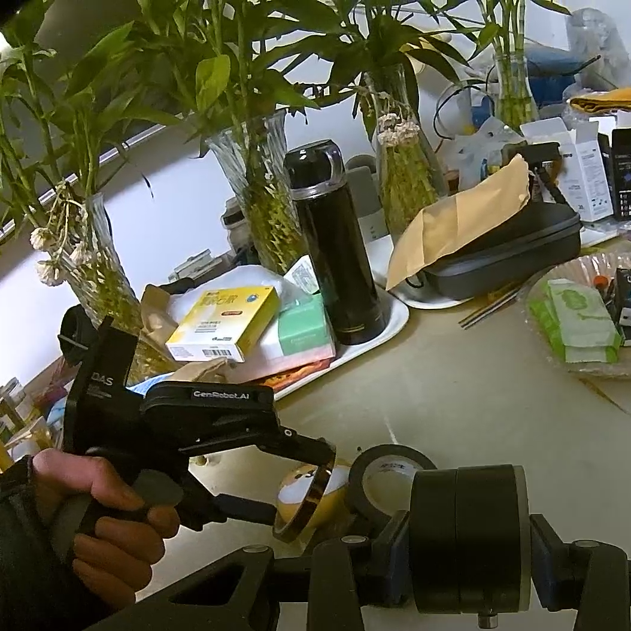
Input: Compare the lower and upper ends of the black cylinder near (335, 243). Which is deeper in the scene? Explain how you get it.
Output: Ends: upper (310, 144); lower (363, 343)
Axis, lower to upper (right, down, forward): x=-0.30, y=-0.84, z=-0.44
Result: Lower.
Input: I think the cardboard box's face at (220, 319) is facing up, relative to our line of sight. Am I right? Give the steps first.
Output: Normal (right, down, forward): x=-0.28, y=-0.76, z=-0.58
Result: Yes.
